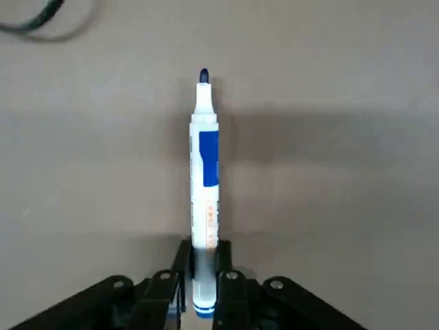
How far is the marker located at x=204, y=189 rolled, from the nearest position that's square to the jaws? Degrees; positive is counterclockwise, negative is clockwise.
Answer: 0
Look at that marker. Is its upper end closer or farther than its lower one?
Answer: closer
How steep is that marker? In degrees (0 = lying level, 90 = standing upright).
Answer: 0°
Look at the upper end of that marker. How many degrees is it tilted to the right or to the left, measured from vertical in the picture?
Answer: 1° to the left
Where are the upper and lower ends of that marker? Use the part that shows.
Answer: x=203, y=69 and x=205, y=318
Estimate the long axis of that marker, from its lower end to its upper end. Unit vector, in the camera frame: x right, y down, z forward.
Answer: (0.00, -0.99, -0.15)
